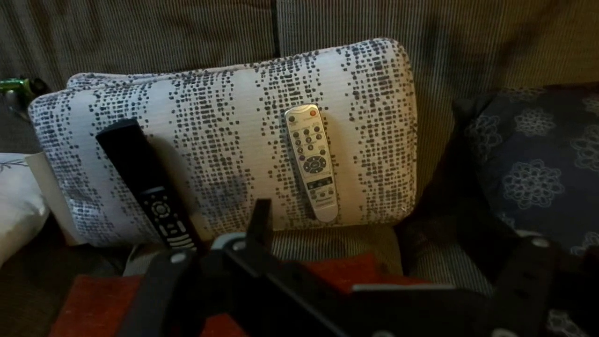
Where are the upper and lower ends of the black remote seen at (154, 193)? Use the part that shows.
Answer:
(113, 123) and (192, 258)
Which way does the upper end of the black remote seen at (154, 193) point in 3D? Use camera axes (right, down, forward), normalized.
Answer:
(-0.32, -0.86, -0.39)
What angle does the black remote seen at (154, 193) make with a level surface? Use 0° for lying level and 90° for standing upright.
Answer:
4°
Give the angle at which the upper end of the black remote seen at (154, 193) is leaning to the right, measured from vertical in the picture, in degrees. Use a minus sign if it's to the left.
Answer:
-31
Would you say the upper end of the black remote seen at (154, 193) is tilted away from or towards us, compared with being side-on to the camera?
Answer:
Towards
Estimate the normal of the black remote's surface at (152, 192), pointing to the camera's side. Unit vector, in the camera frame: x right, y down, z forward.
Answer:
(-0.02, 0.42, -0.91)
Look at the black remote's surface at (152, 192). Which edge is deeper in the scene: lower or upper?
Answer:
Lower
